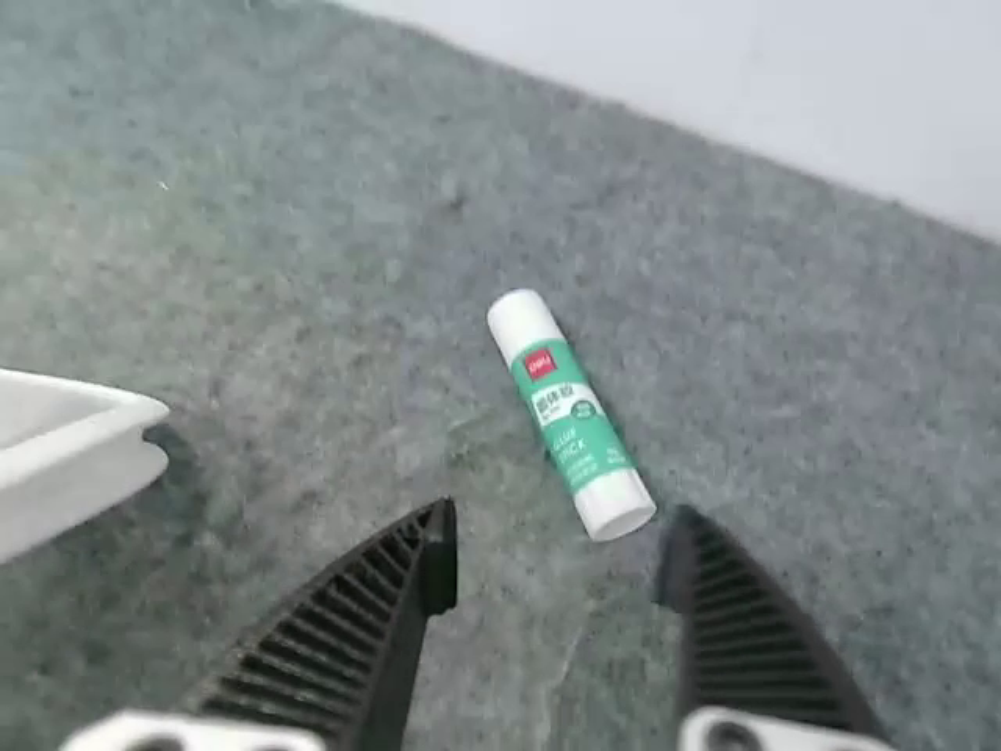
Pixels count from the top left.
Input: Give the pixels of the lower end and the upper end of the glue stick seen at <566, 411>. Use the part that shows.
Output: <630, 531> and <505, 294>
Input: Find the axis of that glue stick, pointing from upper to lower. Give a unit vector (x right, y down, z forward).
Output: x=0.36, y=0.74, z=-0.56
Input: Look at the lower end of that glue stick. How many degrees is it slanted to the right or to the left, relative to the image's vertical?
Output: Right by 28°
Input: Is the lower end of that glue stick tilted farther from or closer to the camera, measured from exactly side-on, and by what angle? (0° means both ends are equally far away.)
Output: Closer by 31°
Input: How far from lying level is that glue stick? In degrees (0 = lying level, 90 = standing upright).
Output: 1°
